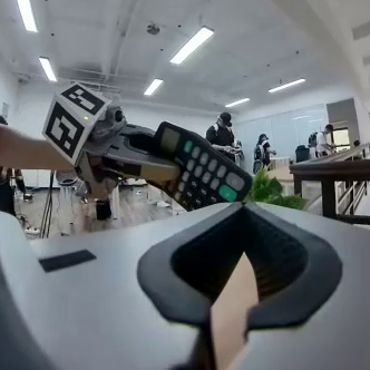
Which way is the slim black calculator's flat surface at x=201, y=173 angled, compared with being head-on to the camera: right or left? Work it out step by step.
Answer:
Normal (right, down, forward): [-0.60, 0.37, -0.70]
Result: Left.
